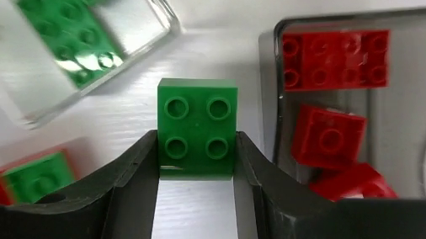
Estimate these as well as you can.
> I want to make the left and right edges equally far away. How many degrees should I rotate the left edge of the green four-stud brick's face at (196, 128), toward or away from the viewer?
Turn it away from the viewer by 1 degree
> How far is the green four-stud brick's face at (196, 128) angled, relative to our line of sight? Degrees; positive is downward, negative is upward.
18
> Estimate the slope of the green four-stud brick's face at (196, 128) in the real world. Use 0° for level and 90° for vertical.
4 degrees
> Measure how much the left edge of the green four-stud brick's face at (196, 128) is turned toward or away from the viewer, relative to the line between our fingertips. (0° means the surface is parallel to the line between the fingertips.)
Toward the viewer by 3 degrees
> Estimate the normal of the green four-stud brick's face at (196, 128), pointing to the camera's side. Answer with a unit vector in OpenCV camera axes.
[0.06, 0.28, -0.96]
